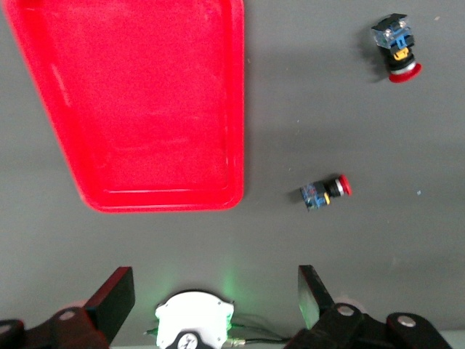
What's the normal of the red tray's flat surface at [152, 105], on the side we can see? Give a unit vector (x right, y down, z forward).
x=0.01, y=0.54, z=-0.84
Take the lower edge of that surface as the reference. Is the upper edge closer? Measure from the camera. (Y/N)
Y
